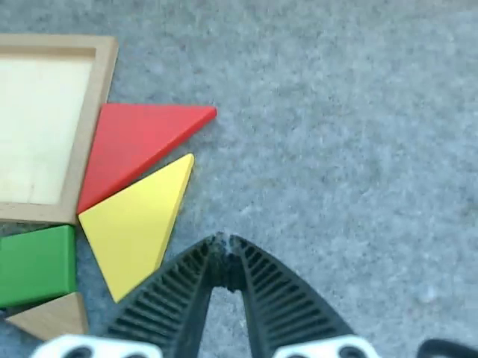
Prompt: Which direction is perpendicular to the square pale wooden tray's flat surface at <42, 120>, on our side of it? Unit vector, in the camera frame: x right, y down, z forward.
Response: [-0.04, -0.34, -0.94]

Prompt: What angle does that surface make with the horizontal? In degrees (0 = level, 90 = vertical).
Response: 0°

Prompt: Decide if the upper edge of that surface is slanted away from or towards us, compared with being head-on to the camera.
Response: away

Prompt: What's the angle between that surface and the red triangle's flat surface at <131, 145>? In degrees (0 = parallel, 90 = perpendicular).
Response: 1°

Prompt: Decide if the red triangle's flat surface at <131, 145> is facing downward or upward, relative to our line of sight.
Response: up

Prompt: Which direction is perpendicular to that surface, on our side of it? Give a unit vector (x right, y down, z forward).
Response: [-0.06, -0.34, -0.94]

